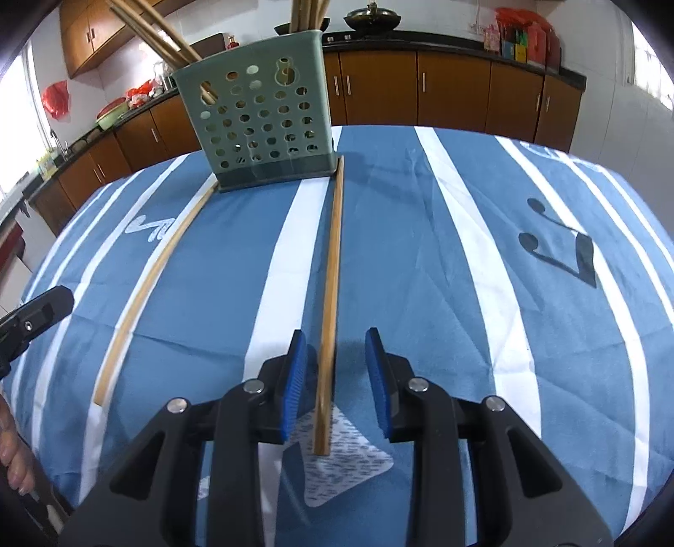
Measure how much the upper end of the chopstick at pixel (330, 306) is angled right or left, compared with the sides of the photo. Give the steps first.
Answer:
Ends: upper (341, 156); lower (320, 455)
Result: 4° right
